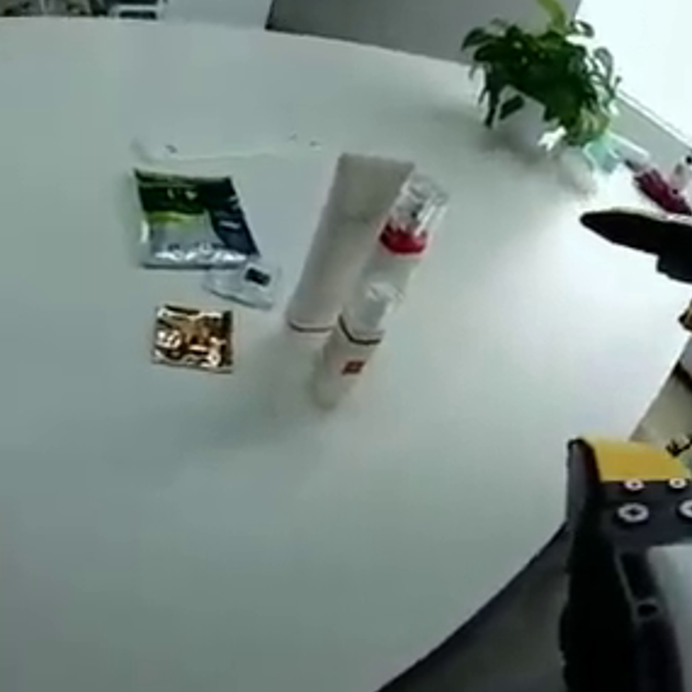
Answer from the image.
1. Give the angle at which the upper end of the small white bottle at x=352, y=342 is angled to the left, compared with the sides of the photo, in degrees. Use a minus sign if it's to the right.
-29
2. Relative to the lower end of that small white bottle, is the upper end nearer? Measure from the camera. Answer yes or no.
Yes.
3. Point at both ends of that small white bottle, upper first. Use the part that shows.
x=385, y=281 and x=317, y=403
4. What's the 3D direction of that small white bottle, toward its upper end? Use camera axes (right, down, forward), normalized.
(0.38, -0.70, -0.61)
